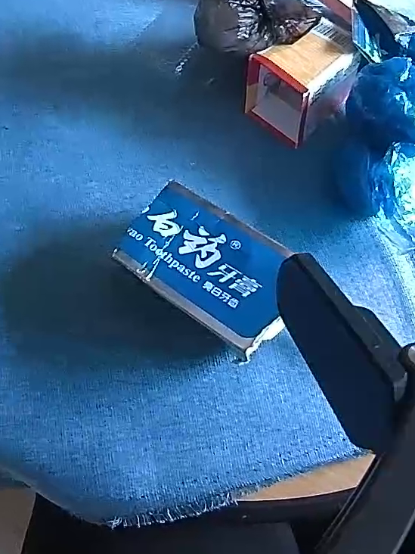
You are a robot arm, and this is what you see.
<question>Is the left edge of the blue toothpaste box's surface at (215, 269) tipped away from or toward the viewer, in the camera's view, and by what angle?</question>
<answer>toward by 6°</answer>
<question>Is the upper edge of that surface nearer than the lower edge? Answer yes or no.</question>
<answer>no</answer>
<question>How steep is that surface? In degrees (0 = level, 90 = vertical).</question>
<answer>4°</answer>
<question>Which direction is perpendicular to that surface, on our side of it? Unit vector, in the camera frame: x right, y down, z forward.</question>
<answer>x=0.08, y=-0.46, z=-0.89</answer>
